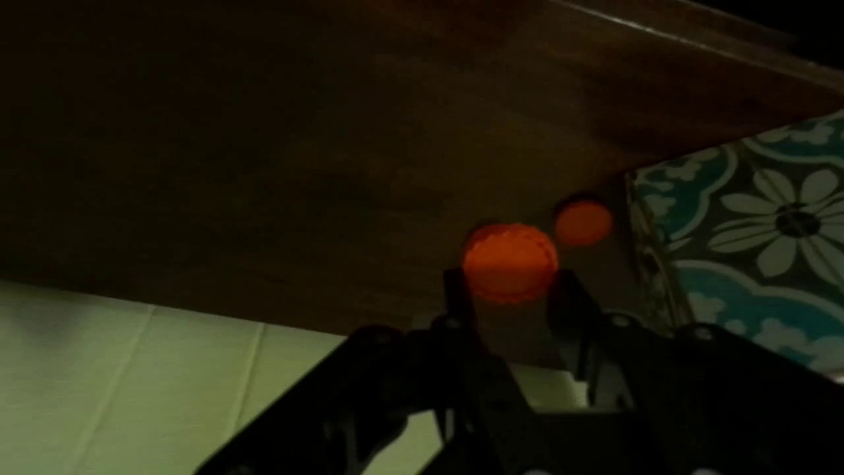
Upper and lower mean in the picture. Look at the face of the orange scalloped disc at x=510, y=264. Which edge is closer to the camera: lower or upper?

The upper edge

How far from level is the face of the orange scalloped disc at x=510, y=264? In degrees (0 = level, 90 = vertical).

32°

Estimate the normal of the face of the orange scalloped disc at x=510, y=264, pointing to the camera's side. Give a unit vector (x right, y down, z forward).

x=-0.06, y=0.22, z=-0.97

